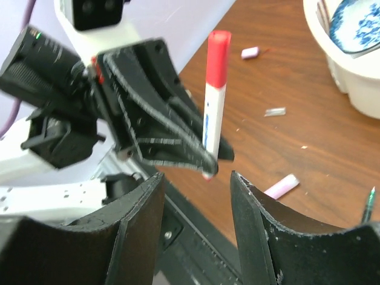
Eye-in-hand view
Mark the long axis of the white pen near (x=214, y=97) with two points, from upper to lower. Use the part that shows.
(x=220, y=30) and (x=210, y=158)

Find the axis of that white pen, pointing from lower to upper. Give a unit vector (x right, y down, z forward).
[0.00, -0.74, -0.67]

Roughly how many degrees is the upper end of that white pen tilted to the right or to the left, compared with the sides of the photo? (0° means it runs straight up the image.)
4 degrees to the right.

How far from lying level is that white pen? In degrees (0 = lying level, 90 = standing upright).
54 degrees.

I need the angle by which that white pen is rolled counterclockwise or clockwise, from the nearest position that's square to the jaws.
1 degree clockwise.

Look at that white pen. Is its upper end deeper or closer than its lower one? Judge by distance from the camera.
Closer.

